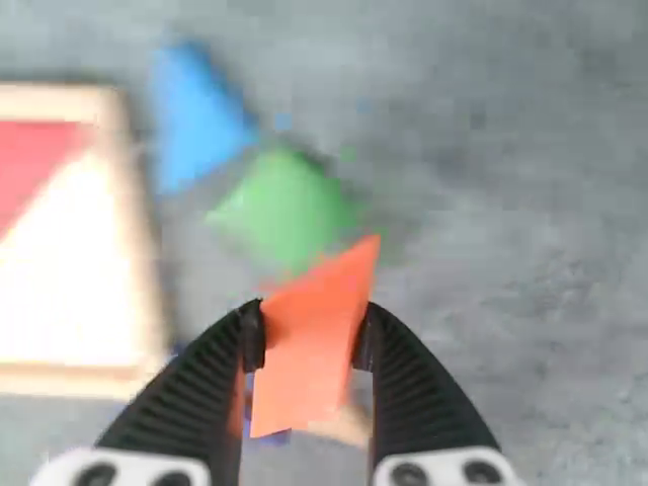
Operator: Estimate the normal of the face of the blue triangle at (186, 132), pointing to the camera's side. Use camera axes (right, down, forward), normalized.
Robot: [-0.21, 0.38, -0.90]
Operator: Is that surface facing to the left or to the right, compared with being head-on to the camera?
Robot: to the left
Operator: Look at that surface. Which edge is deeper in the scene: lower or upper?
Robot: the lower edge
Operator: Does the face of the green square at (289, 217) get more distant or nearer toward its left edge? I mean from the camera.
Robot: more distant
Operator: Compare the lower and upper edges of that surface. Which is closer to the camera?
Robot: the upper edge
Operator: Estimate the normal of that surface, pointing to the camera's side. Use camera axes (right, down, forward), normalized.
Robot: [-0.19, 0.45, -0.88]
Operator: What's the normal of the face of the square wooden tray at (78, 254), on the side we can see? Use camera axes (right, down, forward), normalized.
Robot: [-0.06, 0.46, -0.89]
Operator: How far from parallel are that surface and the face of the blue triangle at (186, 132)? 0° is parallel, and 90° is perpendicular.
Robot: 10 deg
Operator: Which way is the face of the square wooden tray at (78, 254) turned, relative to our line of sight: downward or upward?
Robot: downward
